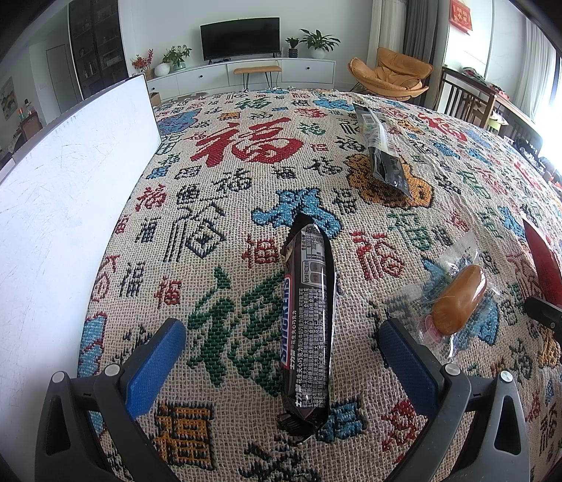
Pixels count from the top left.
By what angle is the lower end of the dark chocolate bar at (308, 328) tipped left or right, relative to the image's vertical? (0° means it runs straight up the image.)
left by 2 deg
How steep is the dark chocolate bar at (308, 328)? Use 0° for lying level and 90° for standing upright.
1 deg
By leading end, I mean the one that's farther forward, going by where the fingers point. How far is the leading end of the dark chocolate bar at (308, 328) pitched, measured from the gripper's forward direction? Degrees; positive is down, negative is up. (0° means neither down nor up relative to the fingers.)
-41
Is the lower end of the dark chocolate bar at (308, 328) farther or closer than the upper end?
closer
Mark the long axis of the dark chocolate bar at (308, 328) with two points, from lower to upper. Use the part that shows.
(302, 441) and (309, 214)
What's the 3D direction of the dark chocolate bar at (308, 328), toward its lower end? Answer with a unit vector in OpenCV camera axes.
[-0.07, 0.79, -0.61]
